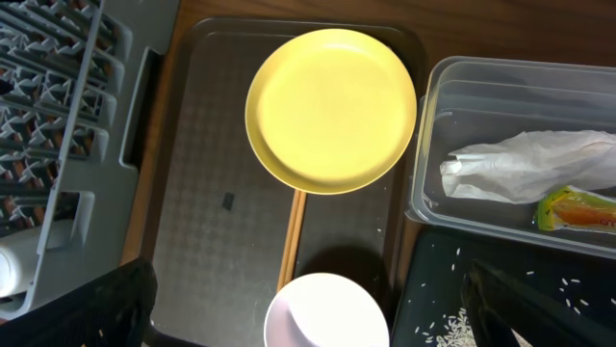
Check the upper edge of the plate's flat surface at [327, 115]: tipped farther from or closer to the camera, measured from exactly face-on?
farther
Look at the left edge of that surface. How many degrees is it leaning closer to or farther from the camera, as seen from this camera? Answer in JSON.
{"direction": "farther", "degrees": 7}
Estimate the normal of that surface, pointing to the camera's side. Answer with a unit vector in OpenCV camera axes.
x=-0.18, y=-0.08, z=-0.98
